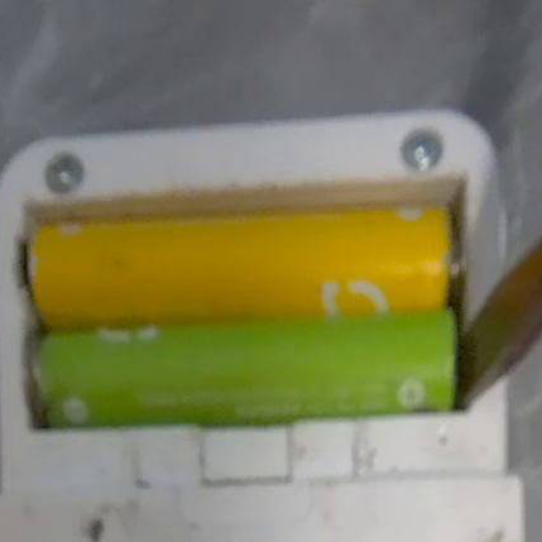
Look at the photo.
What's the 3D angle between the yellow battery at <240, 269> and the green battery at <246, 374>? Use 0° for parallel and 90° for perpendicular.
3°

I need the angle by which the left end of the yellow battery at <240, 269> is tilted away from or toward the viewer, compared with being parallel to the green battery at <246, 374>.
Toward by 3°

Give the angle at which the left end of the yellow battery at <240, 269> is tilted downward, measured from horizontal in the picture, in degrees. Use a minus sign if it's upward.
3

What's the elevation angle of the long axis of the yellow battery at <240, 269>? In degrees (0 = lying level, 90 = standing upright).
11°

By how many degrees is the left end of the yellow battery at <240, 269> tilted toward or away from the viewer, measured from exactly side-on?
Away by 6°

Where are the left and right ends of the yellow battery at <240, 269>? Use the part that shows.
<29, 281> and <451, 257>

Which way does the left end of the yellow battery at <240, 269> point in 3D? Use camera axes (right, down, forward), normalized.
(-1.00, 0.05, 0.07)

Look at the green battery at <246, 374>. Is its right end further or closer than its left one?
Closer

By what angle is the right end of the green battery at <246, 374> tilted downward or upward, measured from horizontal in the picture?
Up by 2°

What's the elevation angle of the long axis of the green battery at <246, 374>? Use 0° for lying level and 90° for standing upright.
9°

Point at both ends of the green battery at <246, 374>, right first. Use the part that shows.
<454, 368> and <36, 380>

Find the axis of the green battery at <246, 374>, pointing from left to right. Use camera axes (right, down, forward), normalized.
(0.99, -0.04, -0.12)

